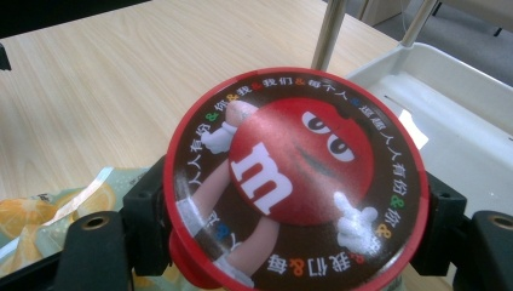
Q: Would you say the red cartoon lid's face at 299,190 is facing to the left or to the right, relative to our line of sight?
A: to the right
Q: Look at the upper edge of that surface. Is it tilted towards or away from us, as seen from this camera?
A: away from us
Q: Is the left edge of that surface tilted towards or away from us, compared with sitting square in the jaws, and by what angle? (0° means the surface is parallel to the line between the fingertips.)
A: towards us by 4°
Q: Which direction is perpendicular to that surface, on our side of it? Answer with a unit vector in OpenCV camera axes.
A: x=0.08, y=-0.49, z=-0.87
